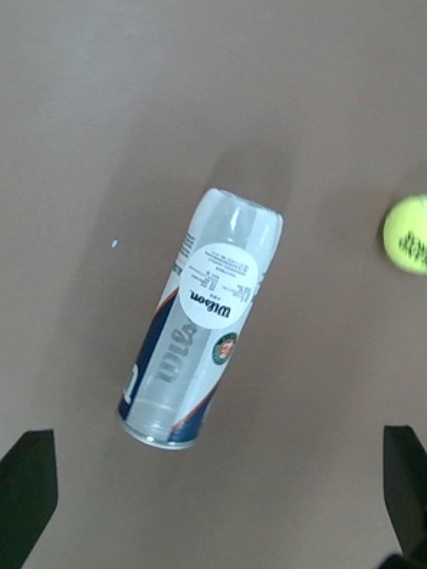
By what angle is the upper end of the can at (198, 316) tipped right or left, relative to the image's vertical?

Right by 21°

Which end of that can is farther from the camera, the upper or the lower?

Lower

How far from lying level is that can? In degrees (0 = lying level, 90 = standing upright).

2°

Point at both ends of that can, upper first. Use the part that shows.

(244, 198) and (148, 443)

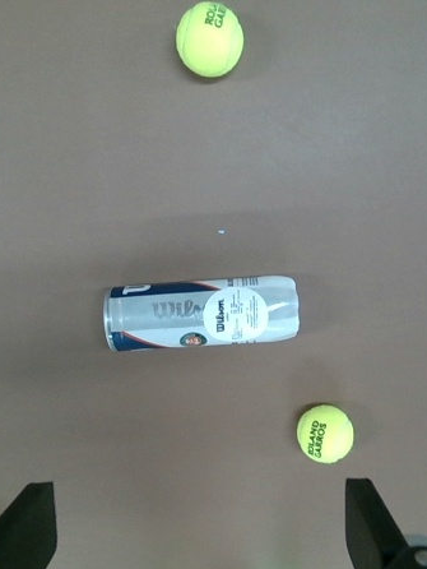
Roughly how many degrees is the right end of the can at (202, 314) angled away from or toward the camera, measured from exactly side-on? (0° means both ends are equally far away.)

Toward by 3°

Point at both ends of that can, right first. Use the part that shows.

(299, 307) and (103, 322)

